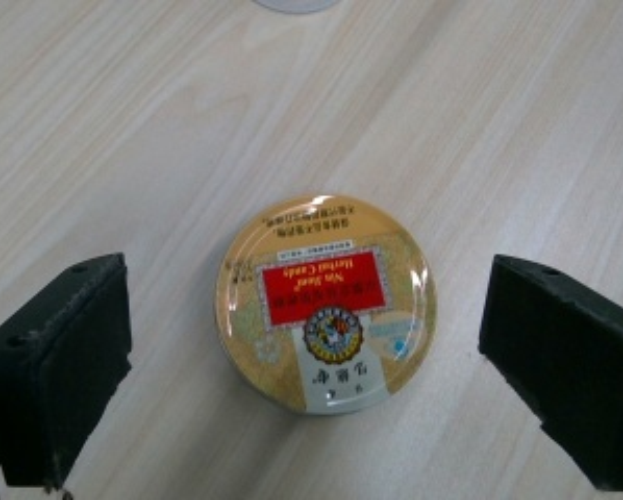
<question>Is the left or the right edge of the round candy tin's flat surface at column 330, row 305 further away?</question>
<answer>The right edge.</answer>
